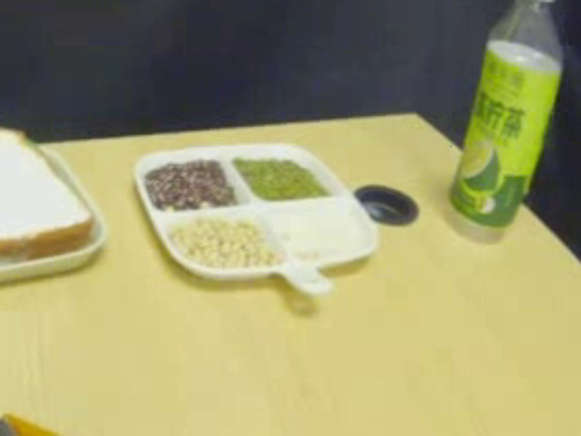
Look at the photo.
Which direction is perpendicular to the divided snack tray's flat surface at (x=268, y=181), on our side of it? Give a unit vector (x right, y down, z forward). [0.20, -0.81, -0.55]
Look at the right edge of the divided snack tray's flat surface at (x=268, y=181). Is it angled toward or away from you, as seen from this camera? Away
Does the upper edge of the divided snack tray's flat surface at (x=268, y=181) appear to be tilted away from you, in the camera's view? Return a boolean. True
